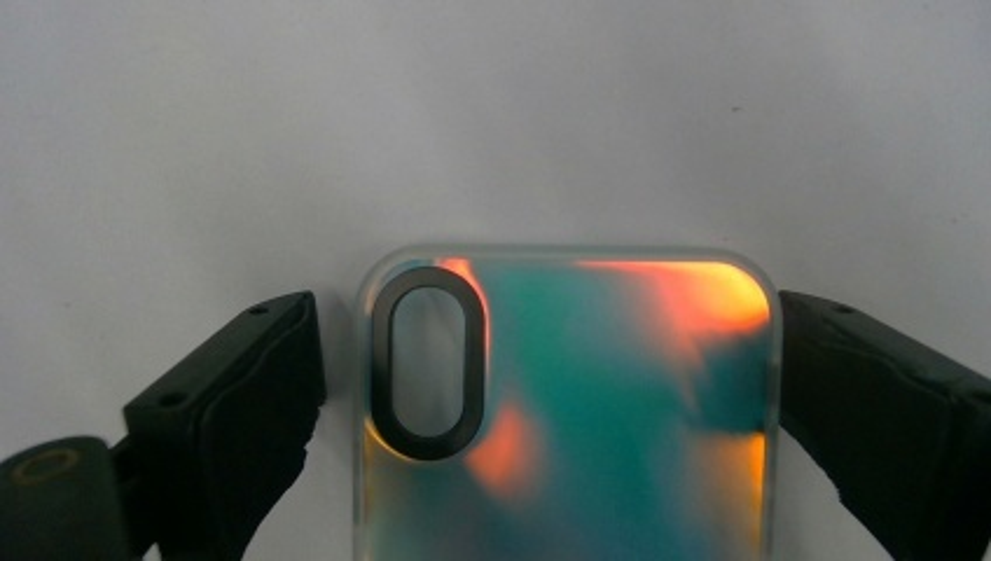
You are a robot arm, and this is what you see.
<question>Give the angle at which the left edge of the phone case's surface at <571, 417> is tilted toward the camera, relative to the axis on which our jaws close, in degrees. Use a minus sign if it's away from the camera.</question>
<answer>0</answer>
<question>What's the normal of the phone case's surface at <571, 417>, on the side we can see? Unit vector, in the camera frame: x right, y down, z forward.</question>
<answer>[0.00, 0.06, -1.00]</answer>
